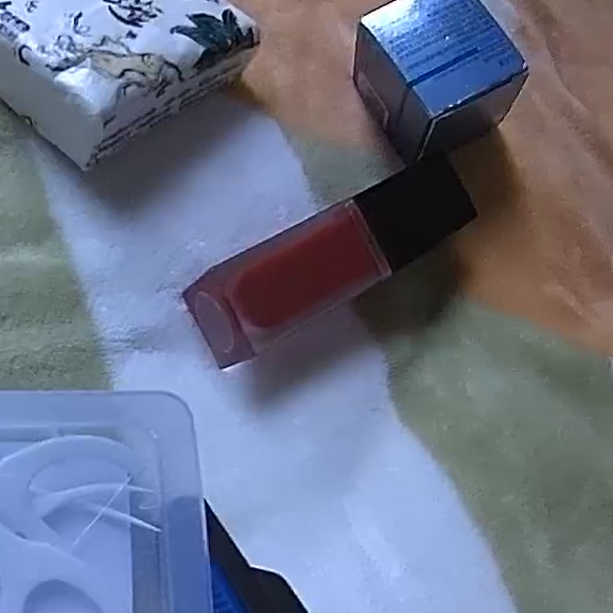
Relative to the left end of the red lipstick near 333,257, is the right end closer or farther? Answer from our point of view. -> farther
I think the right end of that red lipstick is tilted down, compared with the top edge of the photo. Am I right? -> no
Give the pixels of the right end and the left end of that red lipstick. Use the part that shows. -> 461,181 and 200,331
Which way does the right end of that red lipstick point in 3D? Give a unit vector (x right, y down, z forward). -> (0.78, -0.43, 0.46)
